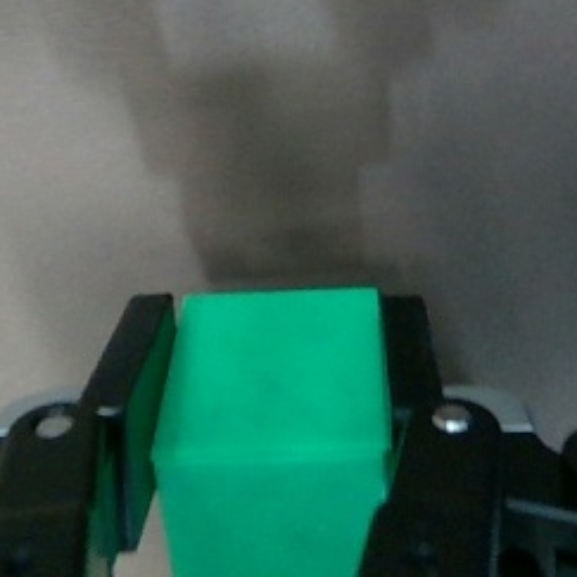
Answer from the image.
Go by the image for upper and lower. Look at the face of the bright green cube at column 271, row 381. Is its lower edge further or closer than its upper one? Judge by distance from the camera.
closer
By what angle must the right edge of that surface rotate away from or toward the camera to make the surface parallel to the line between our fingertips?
turn it 3 degrees away from the camera
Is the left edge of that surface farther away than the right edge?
yes
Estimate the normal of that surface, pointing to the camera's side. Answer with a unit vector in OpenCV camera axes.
x=-0.09, y=-0.74, z=-0.67
